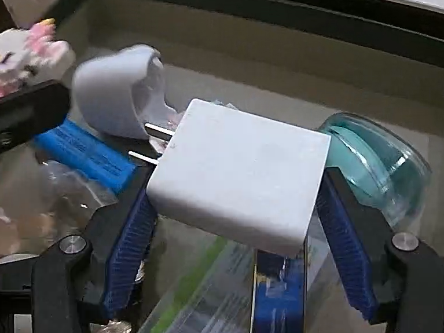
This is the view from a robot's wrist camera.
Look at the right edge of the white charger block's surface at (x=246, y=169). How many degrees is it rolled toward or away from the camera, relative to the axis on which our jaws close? 4° toward the camera
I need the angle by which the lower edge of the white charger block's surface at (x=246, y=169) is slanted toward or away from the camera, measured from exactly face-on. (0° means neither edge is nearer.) 24° toward the camera
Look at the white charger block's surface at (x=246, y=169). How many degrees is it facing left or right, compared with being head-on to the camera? 2° left
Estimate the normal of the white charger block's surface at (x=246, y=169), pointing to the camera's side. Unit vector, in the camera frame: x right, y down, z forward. x=-0.09, y=-0.41, z=-0.91
